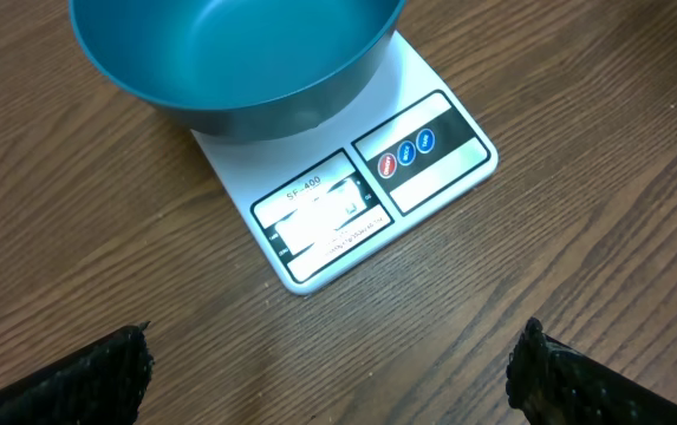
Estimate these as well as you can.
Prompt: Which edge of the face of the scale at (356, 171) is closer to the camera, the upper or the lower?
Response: Lower.

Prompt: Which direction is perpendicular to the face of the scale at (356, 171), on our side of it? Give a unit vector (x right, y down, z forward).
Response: x=-0.02, y=-0.23, z=-0.97

